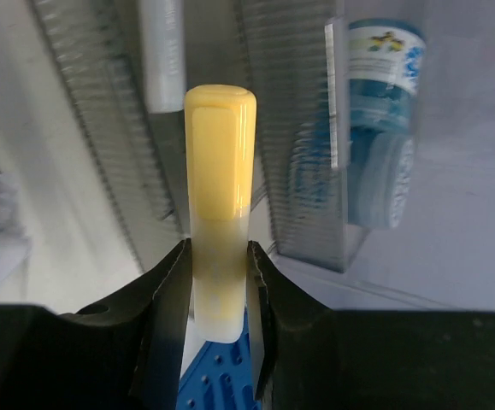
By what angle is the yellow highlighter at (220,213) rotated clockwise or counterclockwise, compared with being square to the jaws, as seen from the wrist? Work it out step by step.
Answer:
Ends: upper (218,85); lower (222,342)
Axis, lower to upper (right, down, forward): (0.03, -0.88, -0.47)
Fingers: (-0.02, -0.77, 0.64)
Result: 0 deg
